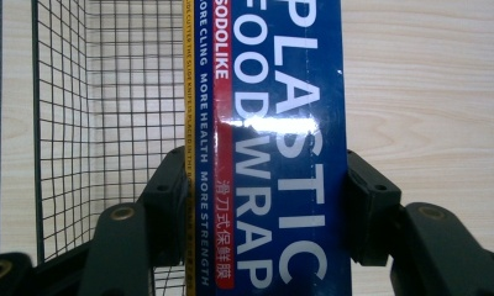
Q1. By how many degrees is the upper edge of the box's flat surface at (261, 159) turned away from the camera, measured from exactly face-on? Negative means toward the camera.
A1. 2

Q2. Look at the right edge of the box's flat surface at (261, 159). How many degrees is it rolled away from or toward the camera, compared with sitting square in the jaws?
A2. 7° away.

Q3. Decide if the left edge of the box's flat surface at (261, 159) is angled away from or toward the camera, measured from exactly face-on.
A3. Toward.

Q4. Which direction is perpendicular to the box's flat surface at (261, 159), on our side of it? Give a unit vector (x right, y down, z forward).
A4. [0.18, -0.08, -0.98]

